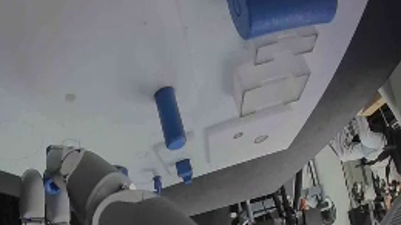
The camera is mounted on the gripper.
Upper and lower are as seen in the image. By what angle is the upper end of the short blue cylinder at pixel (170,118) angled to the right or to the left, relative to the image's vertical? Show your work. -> Ends: upper (162,88); lower (177,149)
Result: left by 14 deg
